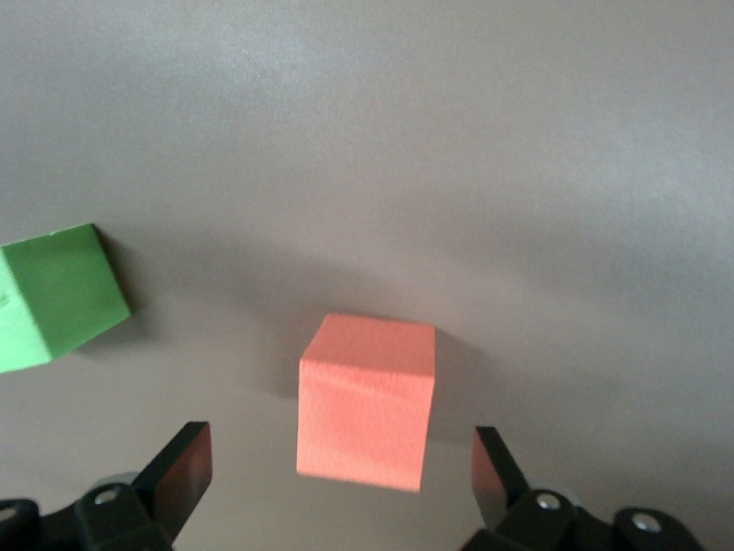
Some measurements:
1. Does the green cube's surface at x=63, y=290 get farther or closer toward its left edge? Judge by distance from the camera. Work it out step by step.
Normal (right, down, forward): x=0.94, y=-0.24, z=-0.24
Result: Closer
